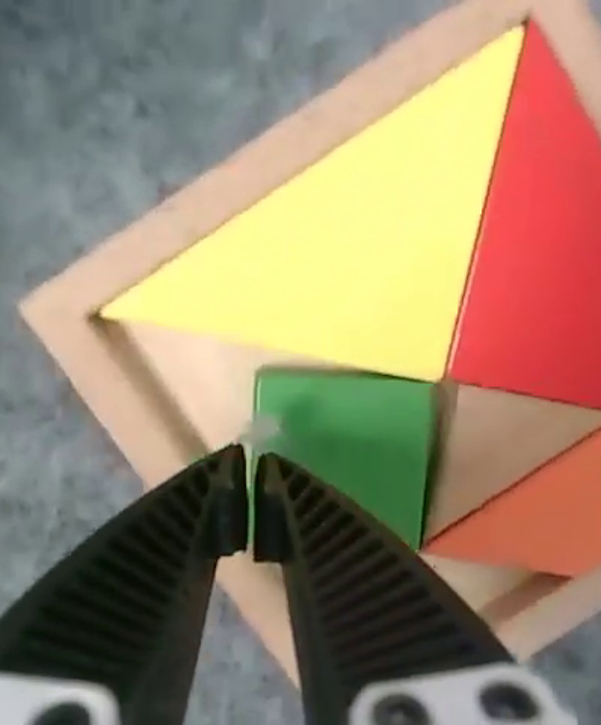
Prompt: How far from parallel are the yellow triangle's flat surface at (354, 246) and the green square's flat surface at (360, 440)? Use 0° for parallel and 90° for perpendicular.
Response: 0°.

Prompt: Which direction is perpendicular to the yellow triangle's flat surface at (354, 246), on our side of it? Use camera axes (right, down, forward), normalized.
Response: (0.04, 0.15, -0.99)

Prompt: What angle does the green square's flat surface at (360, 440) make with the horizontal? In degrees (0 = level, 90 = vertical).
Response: 2°.

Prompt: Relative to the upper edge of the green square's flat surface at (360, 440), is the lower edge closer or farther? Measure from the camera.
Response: Farther.

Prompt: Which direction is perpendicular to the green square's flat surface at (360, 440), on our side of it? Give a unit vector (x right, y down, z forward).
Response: (0.03, 0.15, -0.99)

